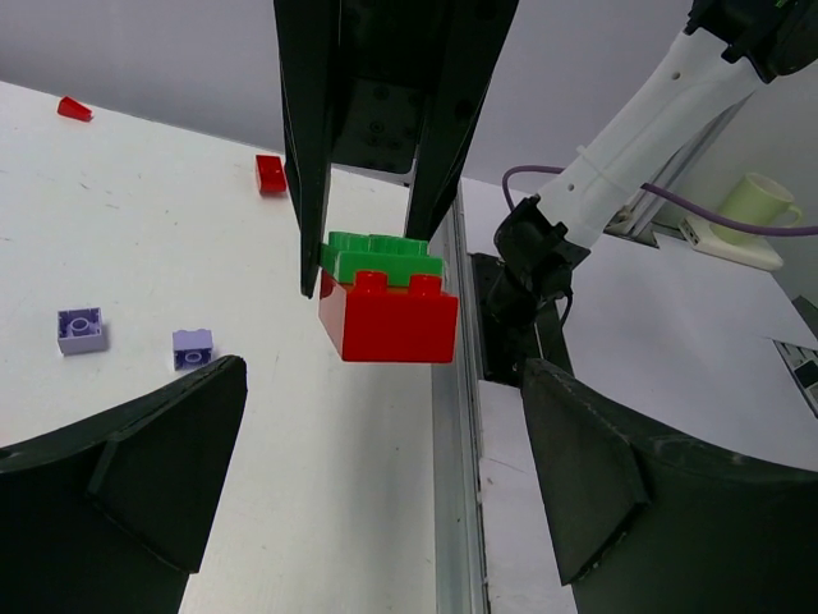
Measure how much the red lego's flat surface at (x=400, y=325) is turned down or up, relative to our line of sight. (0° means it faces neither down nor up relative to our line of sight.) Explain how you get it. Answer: Normal (right, down, forward): (0.28, 0.09, -0.96)
Result: 7° down.
